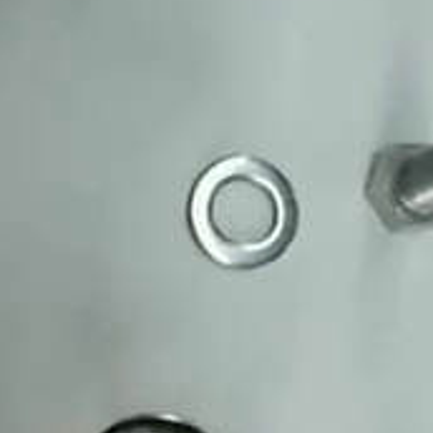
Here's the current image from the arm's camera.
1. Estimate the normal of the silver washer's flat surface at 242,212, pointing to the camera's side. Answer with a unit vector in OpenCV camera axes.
(0.20, -0.18, -0.96)
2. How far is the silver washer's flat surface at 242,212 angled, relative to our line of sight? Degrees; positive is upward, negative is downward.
11
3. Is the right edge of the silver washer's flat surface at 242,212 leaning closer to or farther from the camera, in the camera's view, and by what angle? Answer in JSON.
{"direction": "farther", "degrees": 15}
